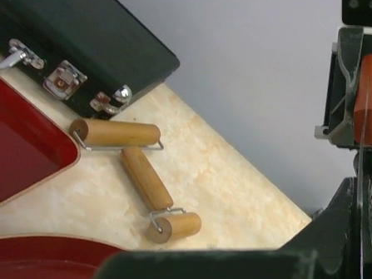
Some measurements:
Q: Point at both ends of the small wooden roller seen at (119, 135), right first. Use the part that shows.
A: (163, 136) and (68, 133)
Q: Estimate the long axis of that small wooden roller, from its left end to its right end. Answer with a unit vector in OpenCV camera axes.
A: [0.67, 0.02, 0.74]
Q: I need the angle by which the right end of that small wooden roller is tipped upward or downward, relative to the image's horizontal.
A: down by 2°
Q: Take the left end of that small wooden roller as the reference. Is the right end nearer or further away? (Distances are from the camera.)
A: further away
